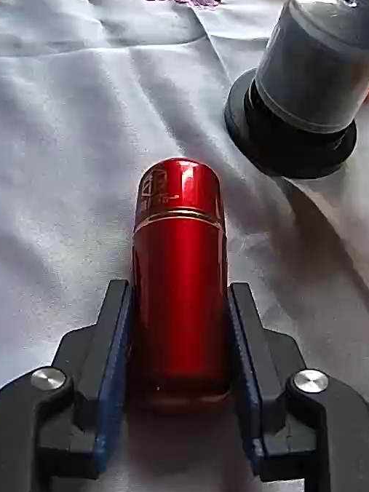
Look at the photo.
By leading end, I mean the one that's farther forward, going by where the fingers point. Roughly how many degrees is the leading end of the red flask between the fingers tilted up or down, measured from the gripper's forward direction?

up by 39°

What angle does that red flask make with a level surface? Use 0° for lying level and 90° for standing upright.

6°

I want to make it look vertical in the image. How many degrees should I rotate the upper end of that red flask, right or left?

0°

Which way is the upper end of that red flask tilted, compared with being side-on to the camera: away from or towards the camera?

away from the camera

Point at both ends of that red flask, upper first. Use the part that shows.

column 180, row 158 and column 181, row 409

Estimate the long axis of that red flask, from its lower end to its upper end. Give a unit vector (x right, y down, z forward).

x=-0.01, y=-0.89, z=0.45

